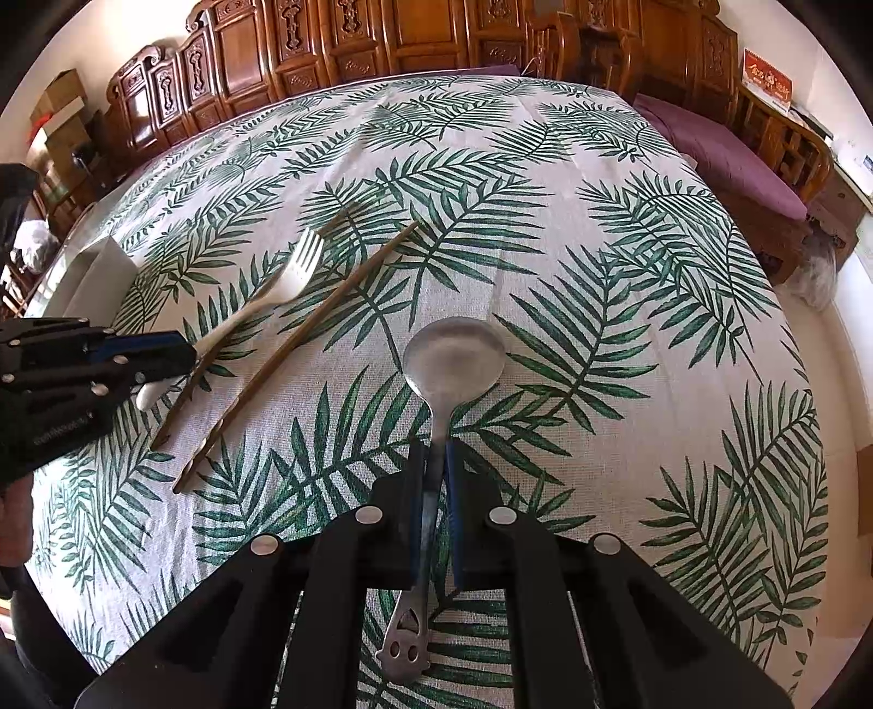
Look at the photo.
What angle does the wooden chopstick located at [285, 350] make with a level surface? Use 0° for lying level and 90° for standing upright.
1°
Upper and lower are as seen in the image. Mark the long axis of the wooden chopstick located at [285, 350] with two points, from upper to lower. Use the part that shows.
[417, 223] and [173, 492]
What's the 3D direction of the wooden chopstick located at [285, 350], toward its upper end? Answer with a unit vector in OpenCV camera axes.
x=0.61, y=-0.72, z=0.34
